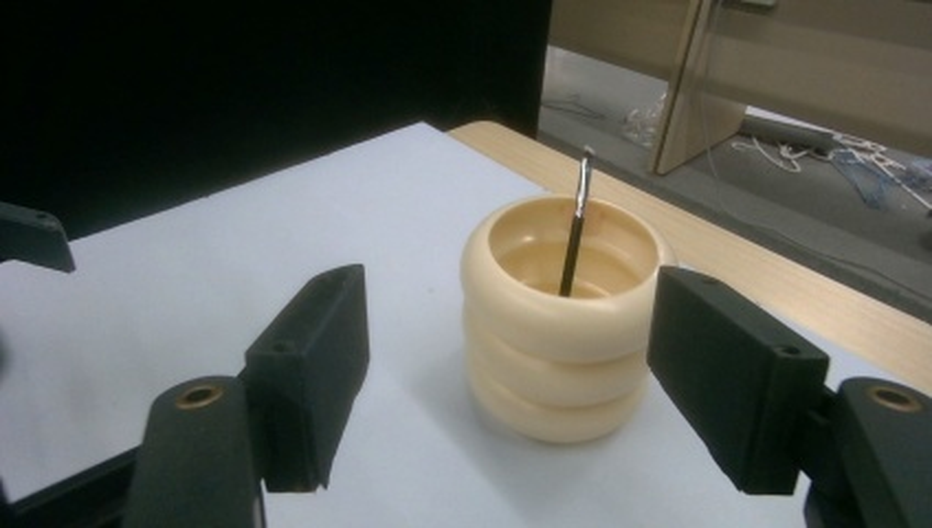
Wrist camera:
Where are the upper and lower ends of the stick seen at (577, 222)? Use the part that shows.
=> (591, 146) and (564, 296)
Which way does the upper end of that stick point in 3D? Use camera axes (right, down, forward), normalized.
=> (0.16, -0.98, -0.07)
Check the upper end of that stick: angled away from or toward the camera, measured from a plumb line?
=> Away
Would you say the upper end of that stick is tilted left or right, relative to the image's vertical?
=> Right
